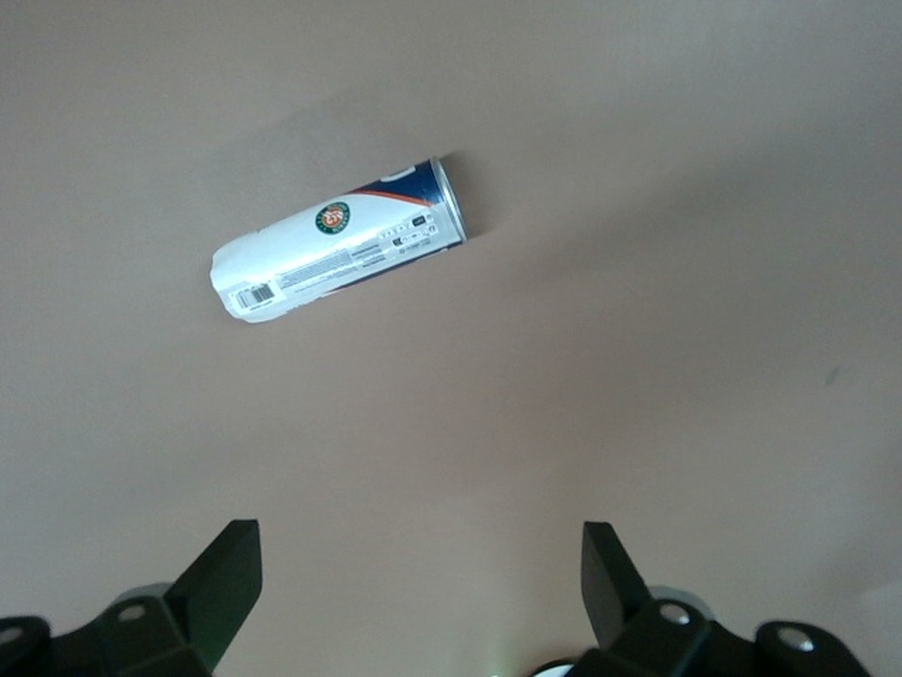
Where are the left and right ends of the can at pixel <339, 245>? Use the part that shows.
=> <218, 297> and <454, 196>
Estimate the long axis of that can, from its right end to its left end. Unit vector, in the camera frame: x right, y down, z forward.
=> [-0.92, 0.36, 0.13]
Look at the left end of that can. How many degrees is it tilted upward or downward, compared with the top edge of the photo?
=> Down by 23 degrees.
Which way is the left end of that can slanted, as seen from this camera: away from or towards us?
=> Away.
